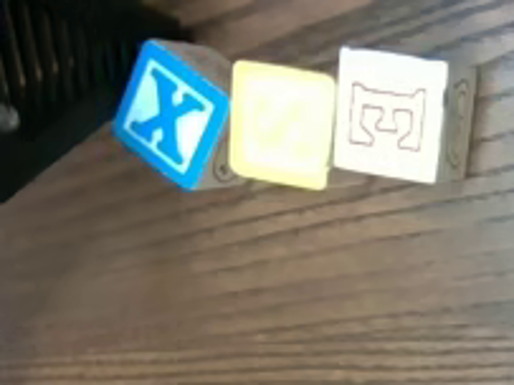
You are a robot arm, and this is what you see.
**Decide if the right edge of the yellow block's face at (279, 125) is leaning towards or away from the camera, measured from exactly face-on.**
towards the camera

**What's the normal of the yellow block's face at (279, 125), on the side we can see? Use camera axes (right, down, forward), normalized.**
x=-0.48, y=0.07, z=-0.88

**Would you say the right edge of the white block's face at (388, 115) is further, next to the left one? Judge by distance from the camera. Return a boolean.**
false

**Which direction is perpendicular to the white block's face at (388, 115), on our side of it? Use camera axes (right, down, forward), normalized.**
x=-0.49, y=0.05, z=-0.87

